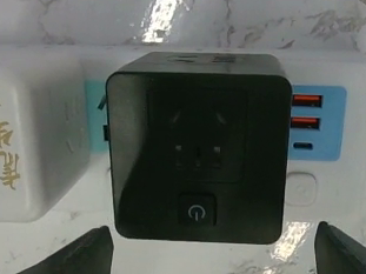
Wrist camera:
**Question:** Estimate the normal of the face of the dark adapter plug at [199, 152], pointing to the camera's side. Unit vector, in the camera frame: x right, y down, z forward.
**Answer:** x=-0.14, y=0.28, z=-0.95

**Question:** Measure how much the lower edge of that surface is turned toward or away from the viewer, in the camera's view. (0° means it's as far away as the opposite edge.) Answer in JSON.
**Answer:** {"direction": "away", "degrees": 18}

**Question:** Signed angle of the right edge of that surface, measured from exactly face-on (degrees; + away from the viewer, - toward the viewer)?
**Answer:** -7

